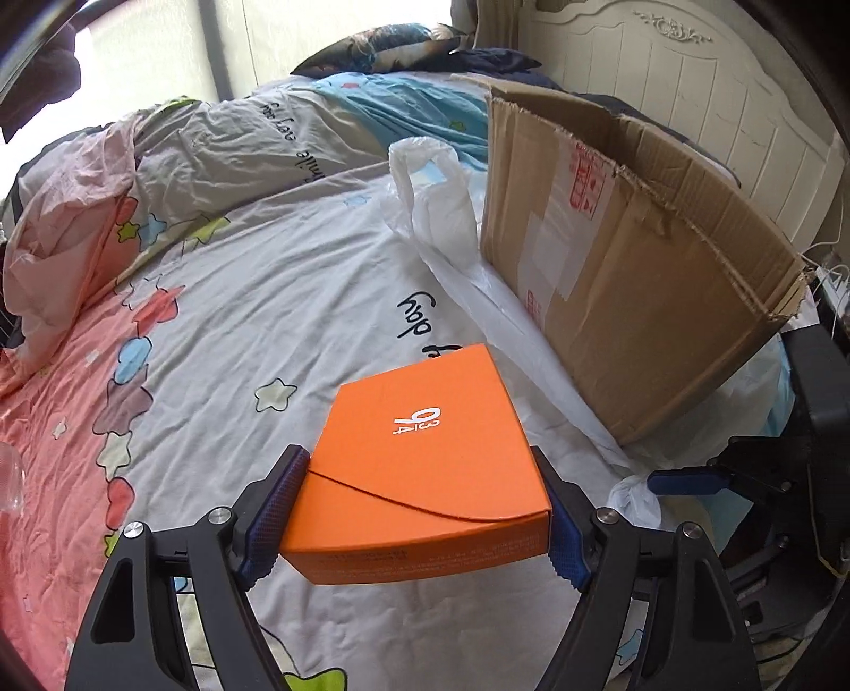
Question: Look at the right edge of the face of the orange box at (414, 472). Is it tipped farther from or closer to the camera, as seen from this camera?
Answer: closer to the camera

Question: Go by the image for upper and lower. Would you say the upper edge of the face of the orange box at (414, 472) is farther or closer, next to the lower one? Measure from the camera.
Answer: farther

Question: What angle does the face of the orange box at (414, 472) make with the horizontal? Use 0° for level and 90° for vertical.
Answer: 31 degrees

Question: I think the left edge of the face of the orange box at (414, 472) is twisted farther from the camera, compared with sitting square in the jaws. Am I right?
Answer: yes

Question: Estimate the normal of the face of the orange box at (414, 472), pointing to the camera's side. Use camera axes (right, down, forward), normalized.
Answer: [-0.25, -0.86, -0.43]

